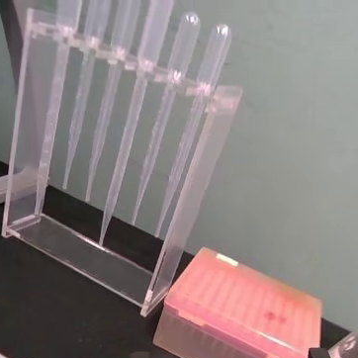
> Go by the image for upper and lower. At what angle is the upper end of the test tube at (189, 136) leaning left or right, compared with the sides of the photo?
18 deg right
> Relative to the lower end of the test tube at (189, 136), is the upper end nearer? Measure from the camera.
yes
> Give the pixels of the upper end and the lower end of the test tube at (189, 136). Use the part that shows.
(226, 25) and (156, 235)
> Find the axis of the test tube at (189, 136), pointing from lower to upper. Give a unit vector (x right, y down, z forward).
[0.30, -0.87, -0.40]
